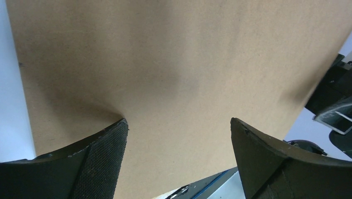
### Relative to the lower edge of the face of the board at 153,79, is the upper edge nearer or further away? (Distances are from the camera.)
Nearer

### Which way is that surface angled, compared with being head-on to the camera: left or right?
Right

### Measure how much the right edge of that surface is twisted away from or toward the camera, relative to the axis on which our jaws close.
30 deg away

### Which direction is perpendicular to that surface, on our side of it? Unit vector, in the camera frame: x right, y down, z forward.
(0.48, 0.50, -0.72)

